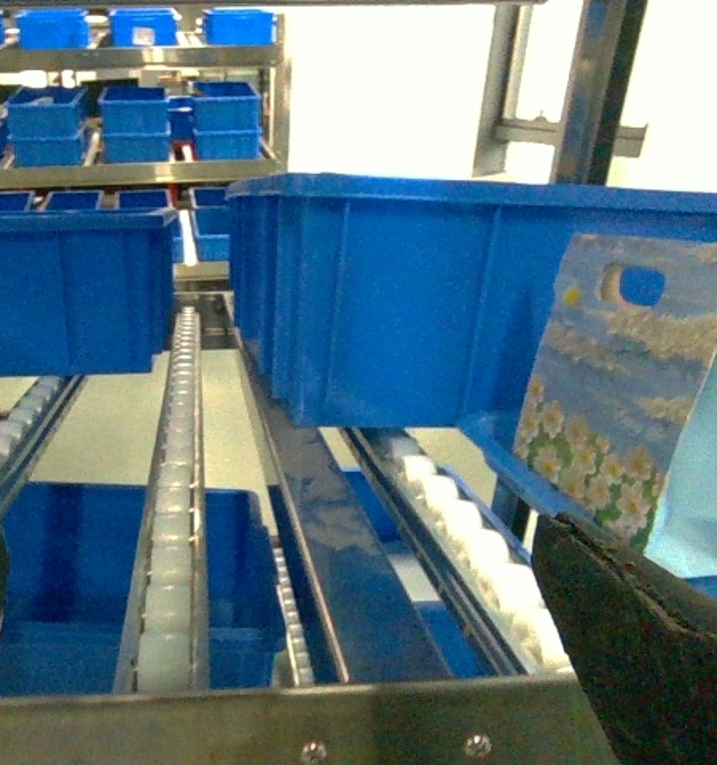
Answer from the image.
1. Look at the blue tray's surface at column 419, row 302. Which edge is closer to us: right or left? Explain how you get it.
Normal (right, down, forward): (0.25, 0.34, -0.91)
Result: Left.
